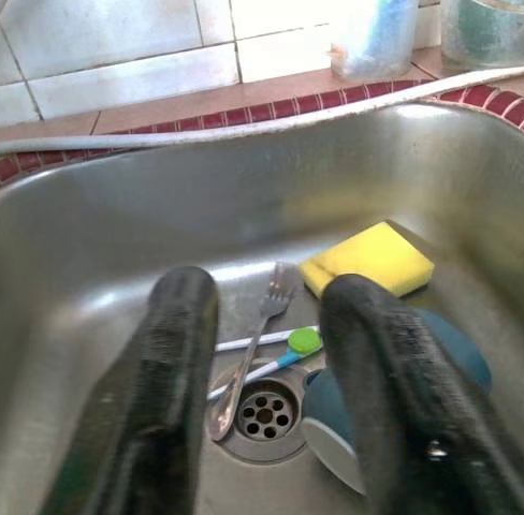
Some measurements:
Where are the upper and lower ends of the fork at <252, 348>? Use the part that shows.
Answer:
<292, 264> and <210, 438>
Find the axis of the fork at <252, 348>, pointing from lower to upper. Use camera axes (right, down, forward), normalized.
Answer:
x=0.36, y=-0.66, z=0.66
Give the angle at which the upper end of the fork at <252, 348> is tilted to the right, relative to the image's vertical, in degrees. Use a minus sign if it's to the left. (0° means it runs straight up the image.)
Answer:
25
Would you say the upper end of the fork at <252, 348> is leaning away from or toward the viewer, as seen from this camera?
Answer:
away from the viewer
